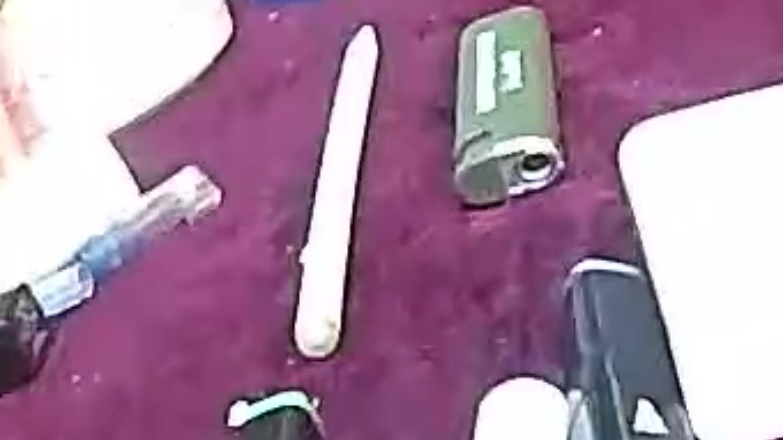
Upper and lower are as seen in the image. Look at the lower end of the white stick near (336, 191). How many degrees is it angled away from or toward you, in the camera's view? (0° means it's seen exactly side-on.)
63° toward
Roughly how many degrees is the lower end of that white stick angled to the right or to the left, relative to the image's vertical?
9° left
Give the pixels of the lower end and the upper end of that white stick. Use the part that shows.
(313, 360) and (368, 24)
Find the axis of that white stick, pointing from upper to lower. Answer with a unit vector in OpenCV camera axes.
(-0.01, 0.49, -0.87)
